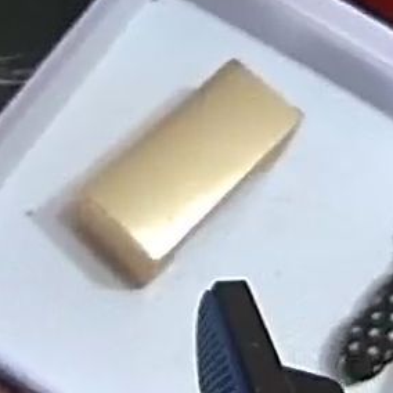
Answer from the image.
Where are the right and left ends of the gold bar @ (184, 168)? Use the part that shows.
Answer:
(271, 81) and (95, 253)
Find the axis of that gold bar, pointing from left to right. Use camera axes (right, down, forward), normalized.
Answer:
(0.65, -0.65, 0.40)
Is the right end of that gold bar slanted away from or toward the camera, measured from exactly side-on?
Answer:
away from the camera
